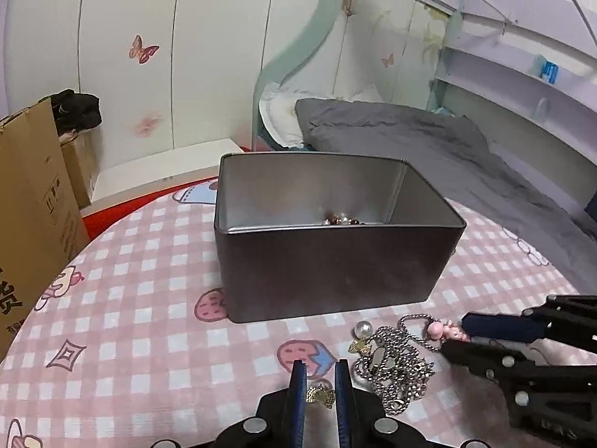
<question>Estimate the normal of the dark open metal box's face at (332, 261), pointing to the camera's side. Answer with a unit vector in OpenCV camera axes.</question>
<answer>x=0.18, y=0.58, z=-0.80</answer>
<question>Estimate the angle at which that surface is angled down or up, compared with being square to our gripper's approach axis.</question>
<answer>Down by 35 degrees</answer>
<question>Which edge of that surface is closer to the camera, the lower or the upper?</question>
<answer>Upper</answer>
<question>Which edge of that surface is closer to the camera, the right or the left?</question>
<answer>Left</answer>
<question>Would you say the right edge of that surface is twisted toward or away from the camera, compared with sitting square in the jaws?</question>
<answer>Away</answer>
